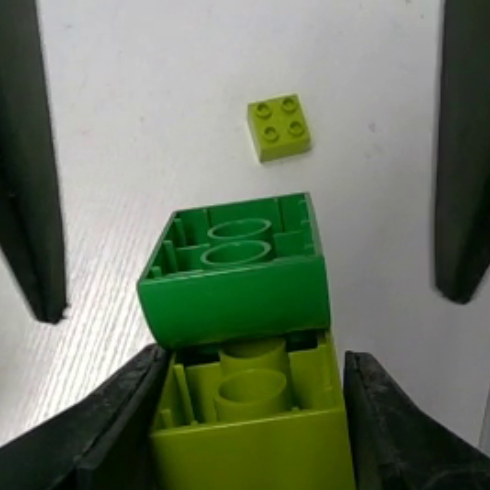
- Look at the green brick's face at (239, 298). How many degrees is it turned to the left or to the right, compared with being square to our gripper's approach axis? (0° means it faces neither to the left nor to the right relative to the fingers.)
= 5 degrees right
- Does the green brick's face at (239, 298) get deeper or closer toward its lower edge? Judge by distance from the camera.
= deeper
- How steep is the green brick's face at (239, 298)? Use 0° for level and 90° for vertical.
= 53 degrees
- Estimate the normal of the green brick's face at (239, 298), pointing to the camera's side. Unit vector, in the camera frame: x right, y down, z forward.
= [0.03, 0.56, -0.83]
